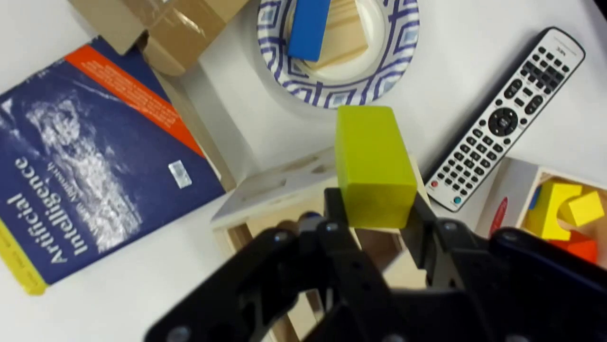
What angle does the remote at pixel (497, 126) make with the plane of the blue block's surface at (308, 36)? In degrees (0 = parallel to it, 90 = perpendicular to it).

4 deg

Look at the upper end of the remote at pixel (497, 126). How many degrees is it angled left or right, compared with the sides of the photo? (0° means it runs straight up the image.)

Right by 38 deg

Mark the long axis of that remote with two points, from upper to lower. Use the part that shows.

(569, 33) and (438, 202)

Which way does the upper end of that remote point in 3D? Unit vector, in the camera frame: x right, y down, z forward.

(0.54, -0.82, -0.20)

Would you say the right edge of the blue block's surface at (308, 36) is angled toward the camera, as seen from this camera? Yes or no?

Yes

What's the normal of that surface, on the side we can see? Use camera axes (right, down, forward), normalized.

(-0.16, 0.22, -0.96)

